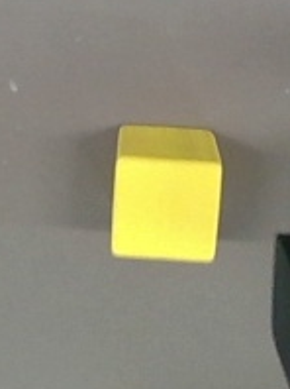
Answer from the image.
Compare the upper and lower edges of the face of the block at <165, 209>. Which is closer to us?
upper
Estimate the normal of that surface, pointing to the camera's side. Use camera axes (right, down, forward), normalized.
x=-0.02, y=0.38, z=-0.92
